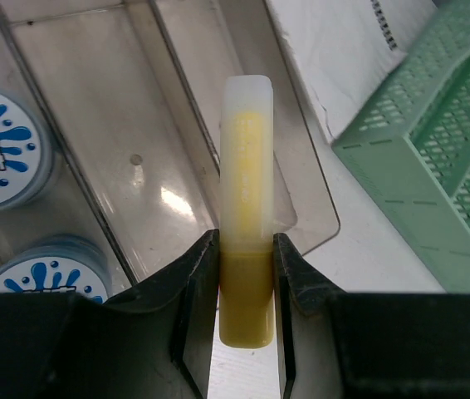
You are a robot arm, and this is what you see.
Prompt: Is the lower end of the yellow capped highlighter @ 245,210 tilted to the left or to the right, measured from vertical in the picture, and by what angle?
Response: 0°

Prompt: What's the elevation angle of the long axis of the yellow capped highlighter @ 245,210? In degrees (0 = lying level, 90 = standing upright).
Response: 7°

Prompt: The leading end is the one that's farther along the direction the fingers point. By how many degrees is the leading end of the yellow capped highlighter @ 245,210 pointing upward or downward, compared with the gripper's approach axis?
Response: 35° up

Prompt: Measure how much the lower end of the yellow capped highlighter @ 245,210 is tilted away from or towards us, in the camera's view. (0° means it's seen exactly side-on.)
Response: 3° towards

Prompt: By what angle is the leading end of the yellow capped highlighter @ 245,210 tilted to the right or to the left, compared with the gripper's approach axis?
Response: 0°

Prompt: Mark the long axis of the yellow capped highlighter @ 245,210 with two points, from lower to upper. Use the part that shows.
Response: 245,348 and 246,74

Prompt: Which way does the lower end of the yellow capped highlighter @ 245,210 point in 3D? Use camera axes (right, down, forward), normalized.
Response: (0.00, 1.00, -0.08)

